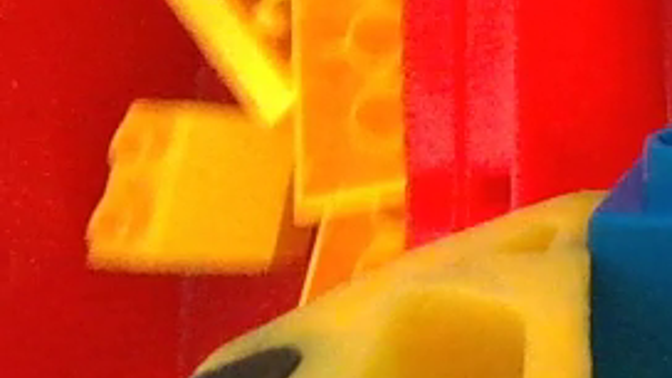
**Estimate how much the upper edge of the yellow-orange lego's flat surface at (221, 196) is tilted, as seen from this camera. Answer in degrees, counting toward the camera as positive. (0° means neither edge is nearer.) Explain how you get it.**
Normal (right, down, forward): (0.21, 0.14, -0.97)
Result: 8

